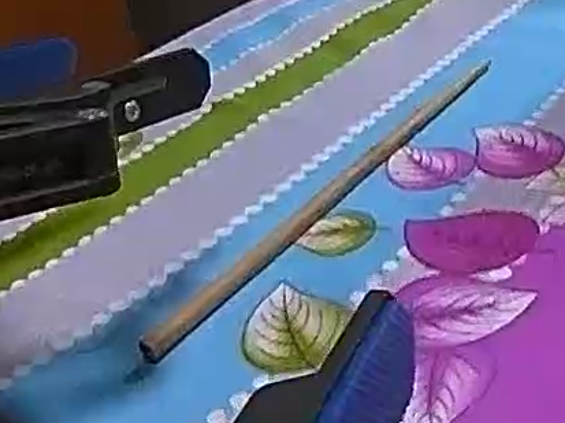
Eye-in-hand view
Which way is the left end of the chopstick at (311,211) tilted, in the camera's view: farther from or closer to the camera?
closer to the camera

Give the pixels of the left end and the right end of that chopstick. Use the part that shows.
(140,363) and (487,62)

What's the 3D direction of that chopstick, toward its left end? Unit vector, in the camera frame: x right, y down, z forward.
[-0.61, 0.50, -0.61]

